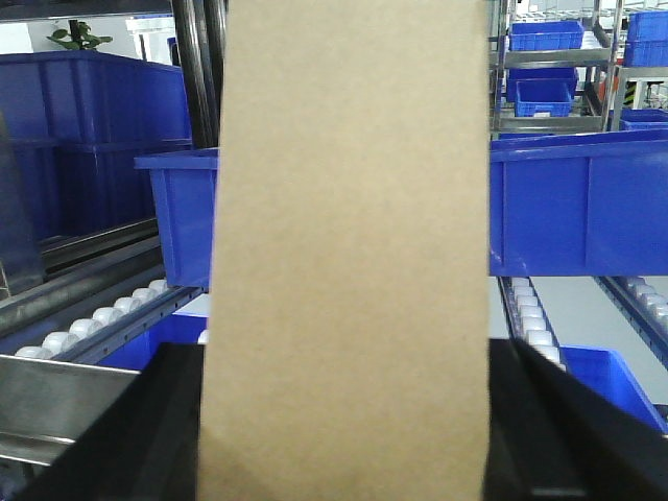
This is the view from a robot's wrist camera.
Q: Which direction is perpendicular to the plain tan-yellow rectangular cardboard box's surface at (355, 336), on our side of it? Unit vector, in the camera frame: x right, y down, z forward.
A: [-0.05, 0.05, -1.00]
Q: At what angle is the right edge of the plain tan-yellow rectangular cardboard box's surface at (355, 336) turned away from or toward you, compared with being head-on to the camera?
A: 0 degrees.
